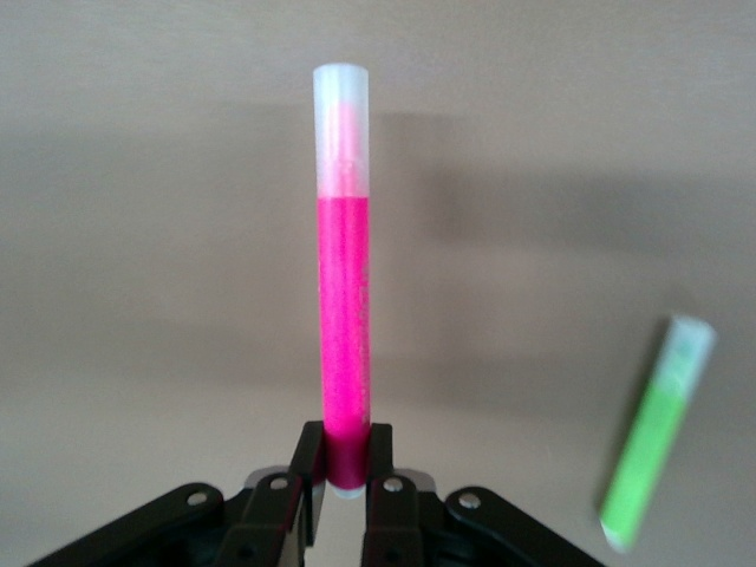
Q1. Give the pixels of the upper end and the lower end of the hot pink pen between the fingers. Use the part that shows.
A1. (x=340, y=64) and (x=349, y=496)

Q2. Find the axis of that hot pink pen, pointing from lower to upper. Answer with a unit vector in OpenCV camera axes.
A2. x=-0.01, y=-0.99, z=-0.17

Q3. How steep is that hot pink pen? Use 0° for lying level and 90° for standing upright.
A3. 11 degrees

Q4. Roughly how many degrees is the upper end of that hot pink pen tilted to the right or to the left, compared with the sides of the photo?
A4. left by 1 degree

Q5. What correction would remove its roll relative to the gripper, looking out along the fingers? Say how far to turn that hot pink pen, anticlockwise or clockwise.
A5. 0 degrees

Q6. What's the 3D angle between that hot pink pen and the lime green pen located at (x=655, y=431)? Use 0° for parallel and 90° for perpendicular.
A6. 13 degrees

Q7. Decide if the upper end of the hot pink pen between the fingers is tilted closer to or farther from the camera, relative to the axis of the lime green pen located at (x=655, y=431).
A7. farther

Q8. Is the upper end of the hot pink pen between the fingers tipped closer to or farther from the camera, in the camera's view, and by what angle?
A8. closer by 11 degrees

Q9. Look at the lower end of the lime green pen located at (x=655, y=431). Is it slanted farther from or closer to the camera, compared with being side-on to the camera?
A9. farther

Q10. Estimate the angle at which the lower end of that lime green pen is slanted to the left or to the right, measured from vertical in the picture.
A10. left by 21 degrees

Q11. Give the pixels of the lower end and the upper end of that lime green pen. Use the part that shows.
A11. (x=611, y=546) and (x=697, y=319)

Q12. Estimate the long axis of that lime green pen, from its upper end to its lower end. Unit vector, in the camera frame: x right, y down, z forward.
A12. x=-0.09, y=0.93, z=0.35

